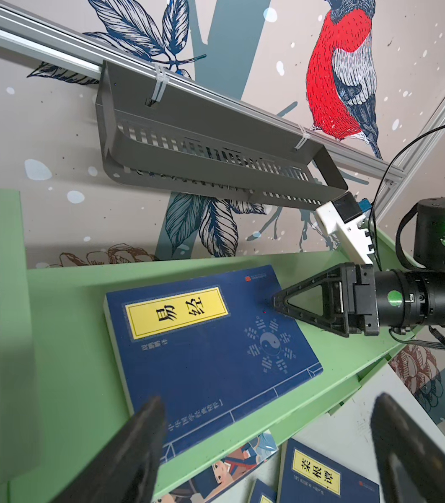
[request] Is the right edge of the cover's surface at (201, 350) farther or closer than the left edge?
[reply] farther
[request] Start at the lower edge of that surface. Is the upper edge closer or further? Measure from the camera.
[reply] further
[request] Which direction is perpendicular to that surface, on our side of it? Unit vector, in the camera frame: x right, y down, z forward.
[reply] (0.35, -0.66, -0.66)
